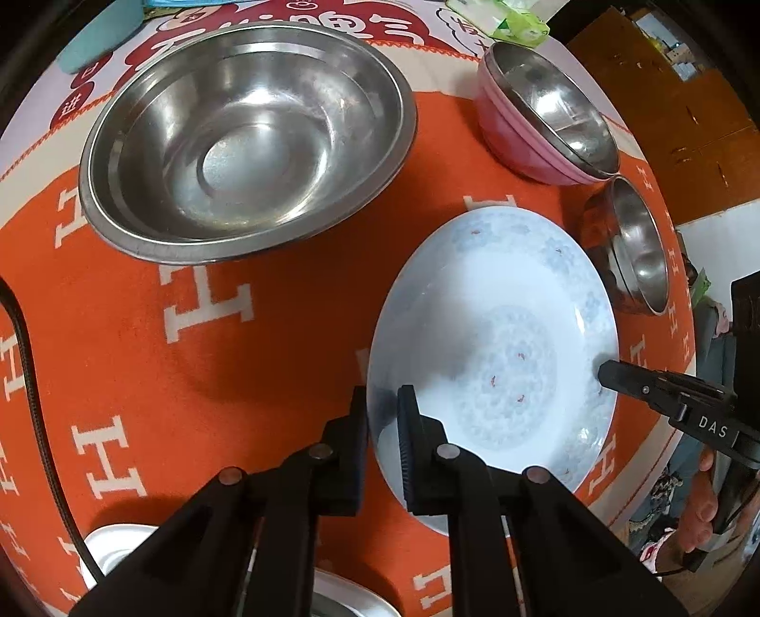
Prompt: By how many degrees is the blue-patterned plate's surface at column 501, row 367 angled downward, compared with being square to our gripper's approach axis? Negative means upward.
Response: -20

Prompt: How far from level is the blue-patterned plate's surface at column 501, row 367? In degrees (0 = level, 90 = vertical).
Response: 2 degrees

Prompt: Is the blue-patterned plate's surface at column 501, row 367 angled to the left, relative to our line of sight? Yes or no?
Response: no

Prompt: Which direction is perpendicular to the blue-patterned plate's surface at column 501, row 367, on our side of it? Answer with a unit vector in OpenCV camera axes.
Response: [0.27, -0.11, -0.96]

